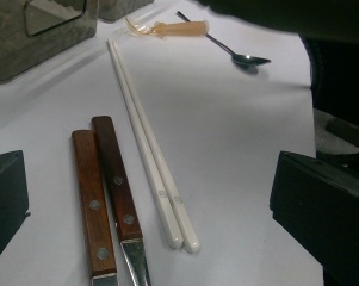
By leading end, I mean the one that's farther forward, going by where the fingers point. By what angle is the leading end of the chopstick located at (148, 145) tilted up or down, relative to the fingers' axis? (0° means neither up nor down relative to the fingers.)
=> 30 deg up
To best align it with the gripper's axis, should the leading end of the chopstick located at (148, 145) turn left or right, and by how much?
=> turn it 14 deg right
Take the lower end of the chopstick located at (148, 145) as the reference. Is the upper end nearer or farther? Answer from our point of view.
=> farther
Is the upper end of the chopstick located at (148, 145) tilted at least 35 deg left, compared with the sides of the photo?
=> nope
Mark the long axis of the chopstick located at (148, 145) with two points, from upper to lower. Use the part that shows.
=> (110, 40) and (188, 254)
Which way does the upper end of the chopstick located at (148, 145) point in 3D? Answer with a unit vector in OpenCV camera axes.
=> (-0.34, -0.73, 0.60)
